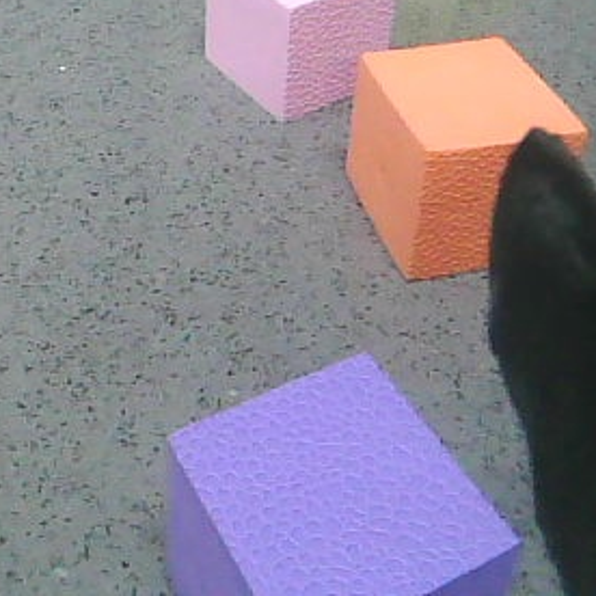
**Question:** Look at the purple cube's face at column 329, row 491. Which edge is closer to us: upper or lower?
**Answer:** Lower

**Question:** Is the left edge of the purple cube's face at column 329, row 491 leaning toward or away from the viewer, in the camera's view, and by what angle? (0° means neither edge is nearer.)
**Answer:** 6 degrees toward

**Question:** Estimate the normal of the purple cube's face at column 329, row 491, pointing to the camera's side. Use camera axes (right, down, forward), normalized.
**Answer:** (0.07, -0.69, -0.72)

